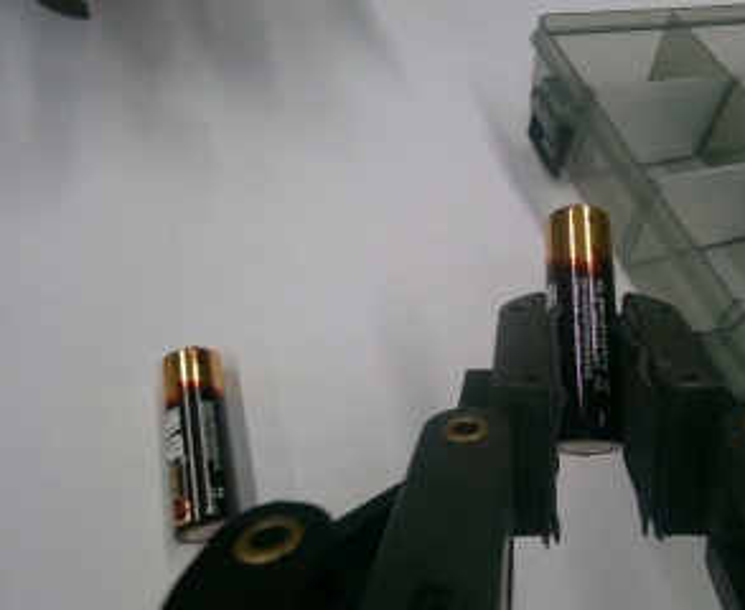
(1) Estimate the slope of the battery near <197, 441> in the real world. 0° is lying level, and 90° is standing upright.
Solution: 2 deg
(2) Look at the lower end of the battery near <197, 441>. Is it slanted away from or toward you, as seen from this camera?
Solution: toward
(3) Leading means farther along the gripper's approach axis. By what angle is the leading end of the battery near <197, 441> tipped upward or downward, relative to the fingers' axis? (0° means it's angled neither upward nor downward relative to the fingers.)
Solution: 39 deg up
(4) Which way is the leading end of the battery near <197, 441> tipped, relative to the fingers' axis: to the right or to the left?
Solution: left
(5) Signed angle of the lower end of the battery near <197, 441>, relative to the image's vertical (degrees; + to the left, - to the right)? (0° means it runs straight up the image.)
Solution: -5
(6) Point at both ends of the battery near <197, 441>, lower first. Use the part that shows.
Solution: <206, 540> and <190, 346>
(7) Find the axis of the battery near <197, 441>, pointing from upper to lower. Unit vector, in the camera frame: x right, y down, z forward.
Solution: (0.22, 0.77, -0.59)
